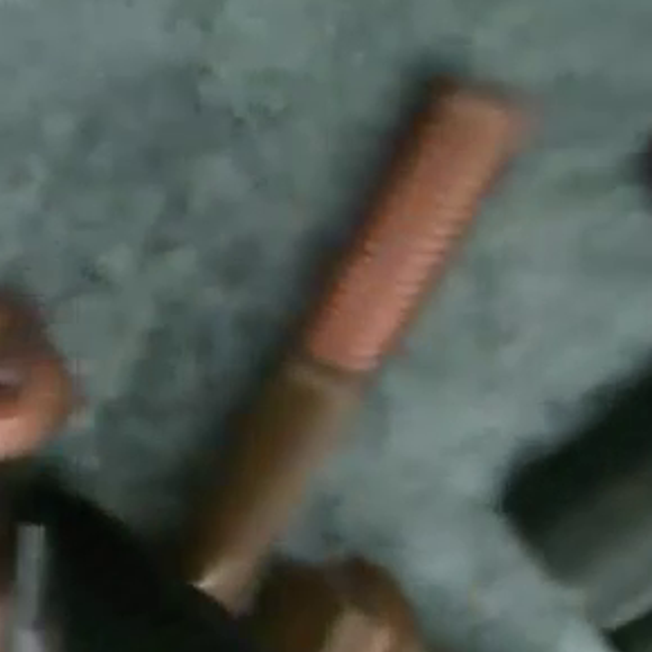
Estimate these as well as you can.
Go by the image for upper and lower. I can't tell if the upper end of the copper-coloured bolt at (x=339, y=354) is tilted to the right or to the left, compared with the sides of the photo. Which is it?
To the right.

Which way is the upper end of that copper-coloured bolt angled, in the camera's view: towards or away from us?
Towards us.

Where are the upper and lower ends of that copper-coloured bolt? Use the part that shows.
(x=496, y=96) and (x=197, y=587)

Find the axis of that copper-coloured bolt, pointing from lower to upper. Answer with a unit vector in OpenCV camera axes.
x=0.45, y=-0.82, z=-0.35

